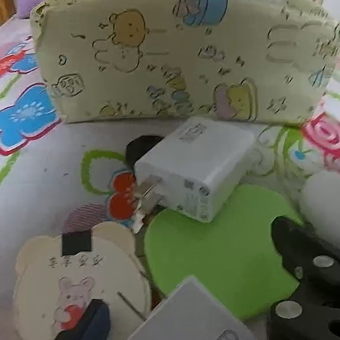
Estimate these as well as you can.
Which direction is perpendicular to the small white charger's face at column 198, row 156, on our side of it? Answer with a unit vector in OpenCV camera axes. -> x=-0.04, y=-0.75, z=-0.66
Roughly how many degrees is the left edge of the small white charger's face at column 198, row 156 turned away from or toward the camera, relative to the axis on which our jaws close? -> Away from the camera by 1°
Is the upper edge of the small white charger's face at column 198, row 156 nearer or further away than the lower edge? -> Further away
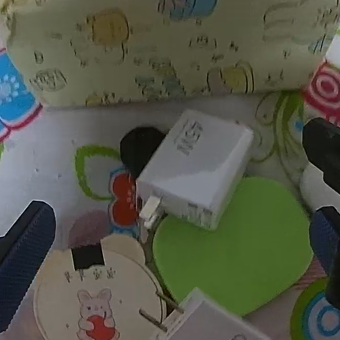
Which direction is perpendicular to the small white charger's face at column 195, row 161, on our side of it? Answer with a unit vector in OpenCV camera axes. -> x=-0.07, y=-0.52, z=-0.85
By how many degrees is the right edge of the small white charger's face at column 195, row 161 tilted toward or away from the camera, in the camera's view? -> 0°
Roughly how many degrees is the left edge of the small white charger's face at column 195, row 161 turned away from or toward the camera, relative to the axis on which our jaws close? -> Away from the camera by 3°
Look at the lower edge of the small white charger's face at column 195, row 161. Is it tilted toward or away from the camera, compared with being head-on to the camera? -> Toward the camera
